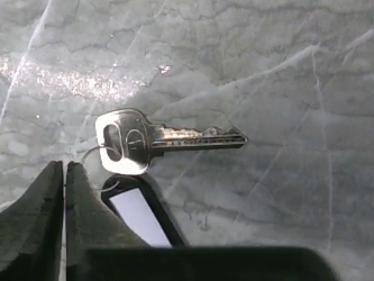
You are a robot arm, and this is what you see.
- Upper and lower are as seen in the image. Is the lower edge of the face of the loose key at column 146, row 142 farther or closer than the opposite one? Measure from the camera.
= Farther.
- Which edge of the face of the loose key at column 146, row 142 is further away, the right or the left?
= Left.
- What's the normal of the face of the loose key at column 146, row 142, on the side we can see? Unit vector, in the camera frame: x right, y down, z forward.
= (-0.21, 0.32, -0.92)
